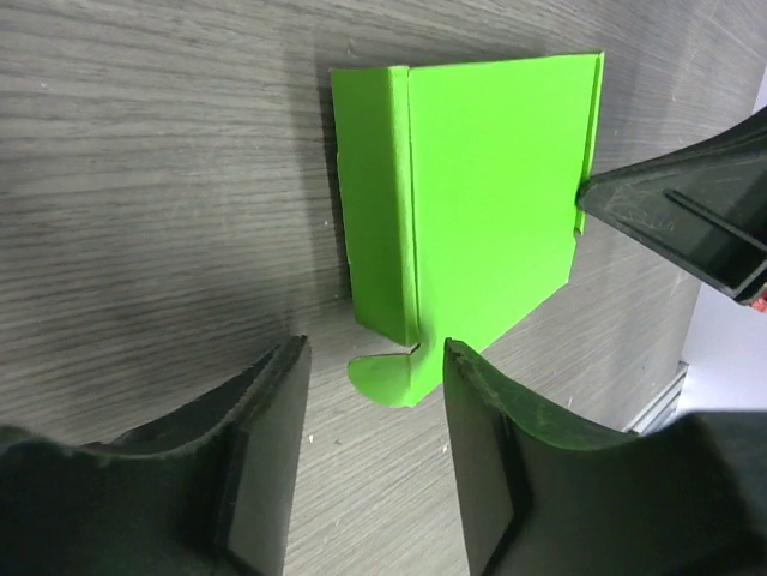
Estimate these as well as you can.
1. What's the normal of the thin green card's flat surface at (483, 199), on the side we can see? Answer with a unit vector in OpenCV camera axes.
(0.73, 0.25, -0.63)
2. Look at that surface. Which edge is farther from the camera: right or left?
the right edge
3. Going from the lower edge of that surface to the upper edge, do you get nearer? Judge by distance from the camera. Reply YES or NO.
YES
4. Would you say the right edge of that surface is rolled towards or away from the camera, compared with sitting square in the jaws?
away from the camera
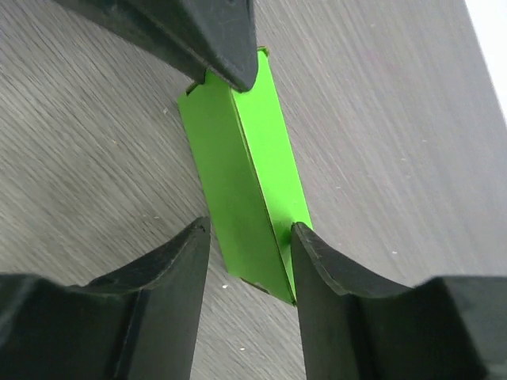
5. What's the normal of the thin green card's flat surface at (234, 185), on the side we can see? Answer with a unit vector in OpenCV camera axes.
(-0.84, 0.30, -0.46)
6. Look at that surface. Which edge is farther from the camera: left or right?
the left edge
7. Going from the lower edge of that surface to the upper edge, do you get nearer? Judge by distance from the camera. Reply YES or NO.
YES
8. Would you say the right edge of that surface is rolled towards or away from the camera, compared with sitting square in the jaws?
towards the camera
